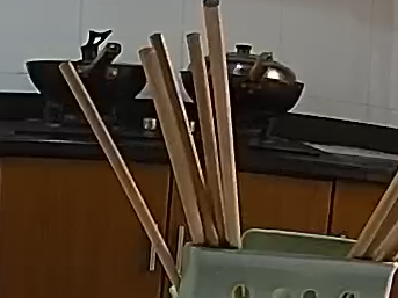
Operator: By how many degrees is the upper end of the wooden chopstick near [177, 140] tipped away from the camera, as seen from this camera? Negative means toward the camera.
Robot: -26
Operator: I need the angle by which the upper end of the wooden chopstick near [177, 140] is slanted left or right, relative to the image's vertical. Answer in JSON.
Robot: {"direction": "left", "degrees": 15}
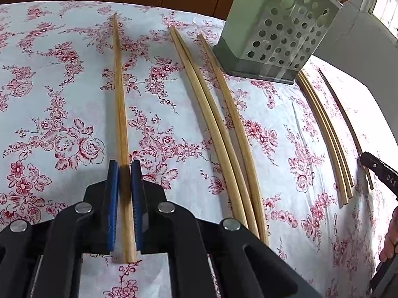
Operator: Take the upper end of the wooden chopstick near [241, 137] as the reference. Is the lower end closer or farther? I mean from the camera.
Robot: Closer
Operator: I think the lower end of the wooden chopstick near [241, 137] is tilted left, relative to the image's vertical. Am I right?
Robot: No
